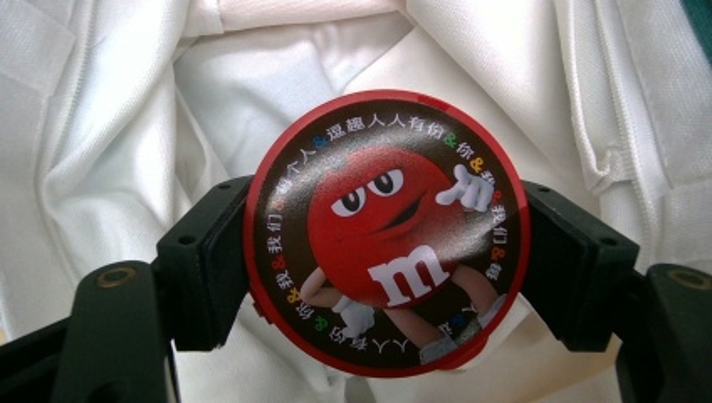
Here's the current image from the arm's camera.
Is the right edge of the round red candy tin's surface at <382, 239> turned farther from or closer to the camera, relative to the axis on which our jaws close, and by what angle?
0°.
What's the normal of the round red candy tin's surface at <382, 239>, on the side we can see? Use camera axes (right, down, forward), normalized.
[0.00, -0.01, -1.00]
